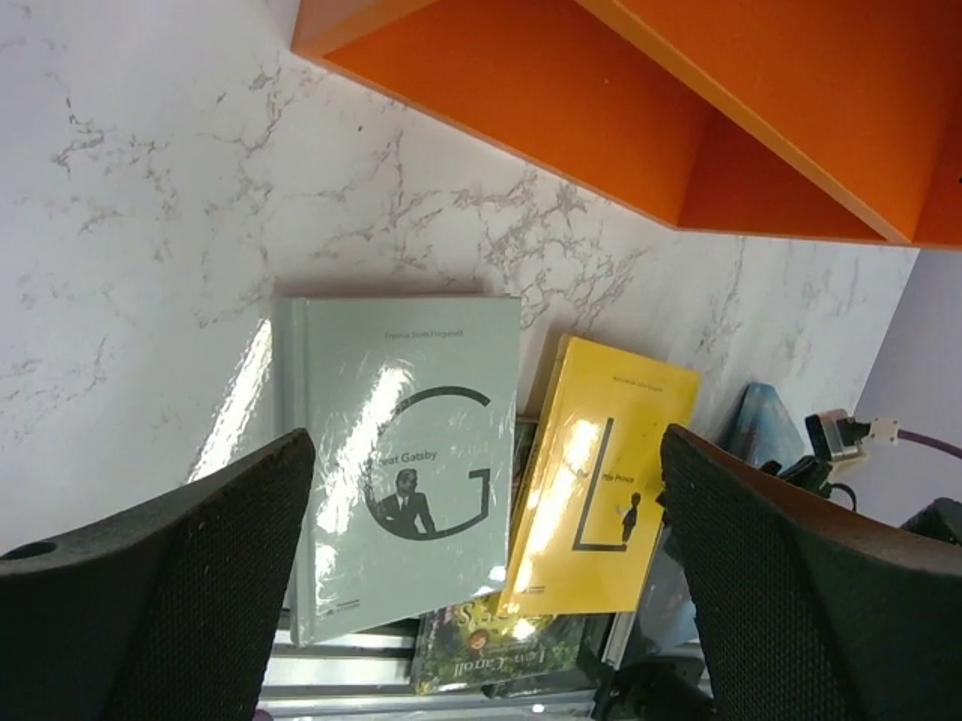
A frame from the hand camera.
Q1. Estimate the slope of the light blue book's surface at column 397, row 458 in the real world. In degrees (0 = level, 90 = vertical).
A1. 6 degrees

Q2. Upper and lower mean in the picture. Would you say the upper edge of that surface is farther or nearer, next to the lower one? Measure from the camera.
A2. Nearer

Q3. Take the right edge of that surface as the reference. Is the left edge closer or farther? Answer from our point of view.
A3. Closer

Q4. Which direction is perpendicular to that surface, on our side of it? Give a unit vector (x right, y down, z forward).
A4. [0.49, 0.20, -0.85]

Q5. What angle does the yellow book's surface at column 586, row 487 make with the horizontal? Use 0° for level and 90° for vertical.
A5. 8 degrees

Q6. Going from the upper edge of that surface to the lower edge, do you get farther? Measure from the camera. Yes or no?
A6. Yes

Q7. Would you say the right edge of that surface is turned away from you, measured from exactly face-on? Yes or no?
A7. Yes

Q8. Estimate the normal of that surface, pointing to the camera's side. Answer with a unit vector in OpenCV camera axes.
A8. [0.48, 0.17, -0.86]

